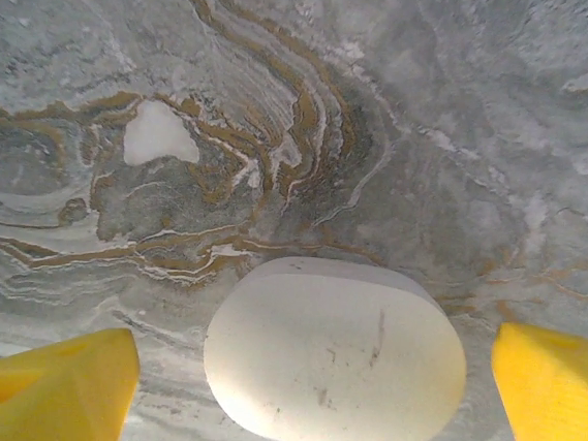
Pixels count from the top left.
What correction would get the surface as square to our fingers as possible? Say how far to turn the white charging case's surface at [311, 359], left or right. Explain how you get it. Normal (right, down, forward): [-0.13, 0.03, -0.99]
Fingers: [0.03, -0.49, 0.87]
Result: Turn it right by 5°
